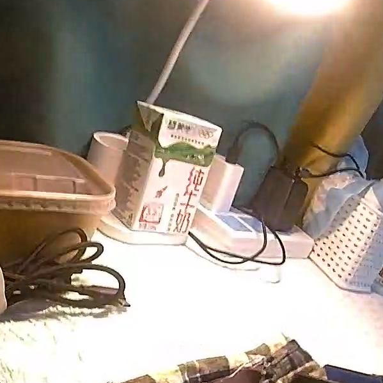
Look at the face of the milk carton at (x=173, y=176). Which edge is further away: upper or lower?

Lower.

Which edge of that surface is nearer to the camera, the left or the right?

Left.

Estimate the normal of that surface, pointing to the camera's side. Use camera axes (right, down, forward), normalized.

[0.58, 0.38, -0.72]

